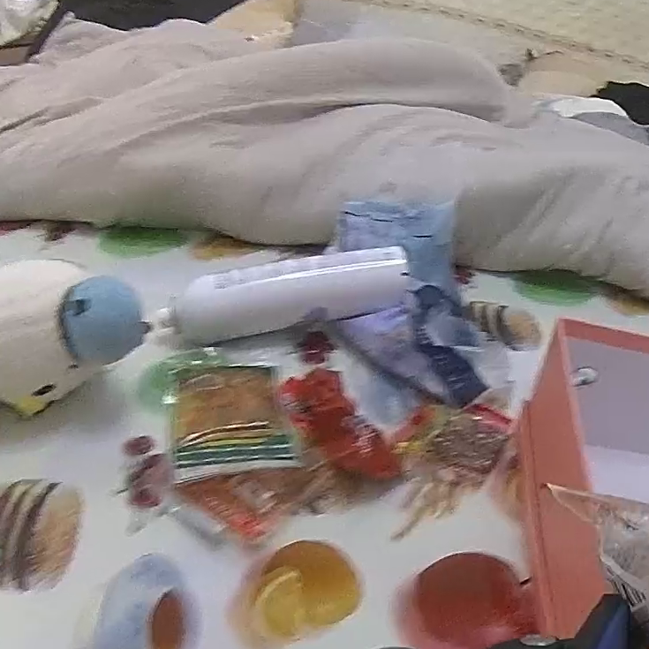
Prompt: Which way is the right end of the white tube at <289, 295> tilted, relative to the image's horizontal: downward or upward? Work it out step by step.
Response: Ends: right <411, 275>; left <170, 321>
Result: up

